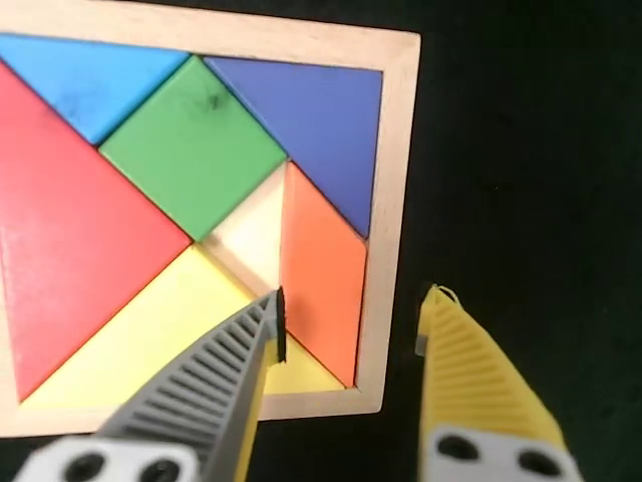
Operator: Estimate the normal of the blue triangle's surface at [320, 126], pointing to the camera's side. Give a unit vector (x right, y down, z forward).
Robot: x=0.20, y=0.26, z=-0.94
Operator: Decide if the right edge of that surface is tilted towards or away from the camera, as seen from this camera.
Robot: away from the camera
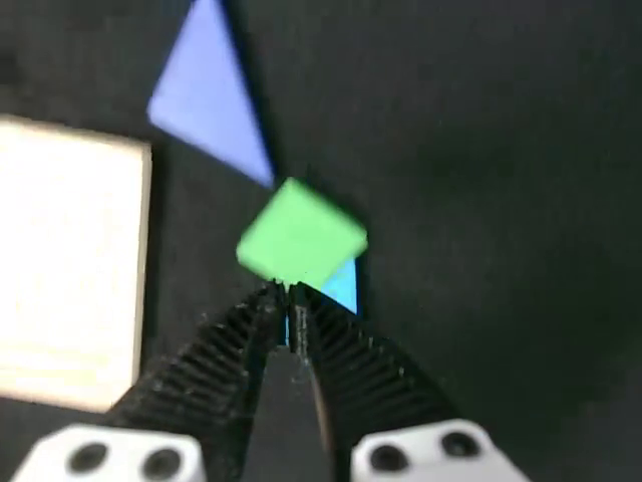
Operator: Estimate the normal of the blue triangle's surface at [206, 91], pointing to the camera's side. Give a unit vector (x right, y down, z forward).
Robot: x=-0.01, y=0.41, z=-0.91
